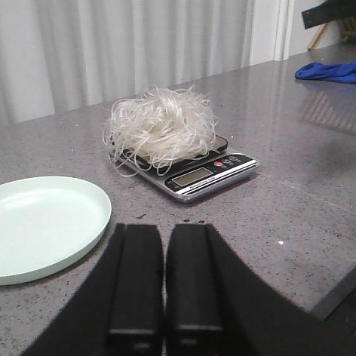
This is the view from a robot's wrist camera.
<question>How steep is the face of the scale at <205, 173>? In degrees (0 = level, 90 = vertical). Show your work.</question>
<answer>Normal (right, down, forward): [0.02, -0.84, -0.54]
Up: [-0.02, -0.87, -0.48]
Result: 5°</answer>
